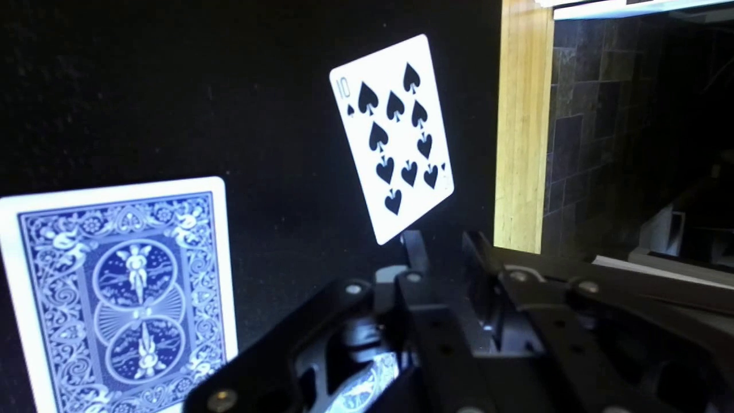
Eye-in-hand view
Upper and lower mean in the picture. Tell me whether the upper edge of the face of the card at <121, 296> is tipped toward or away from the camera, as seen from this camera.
Toward
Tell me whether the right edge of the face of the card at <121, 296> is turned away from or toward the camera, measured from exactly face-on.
Away
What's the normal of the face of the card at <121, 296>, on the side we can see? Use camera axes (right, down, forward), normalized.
x=0.64, y=0.19, z=-0.74
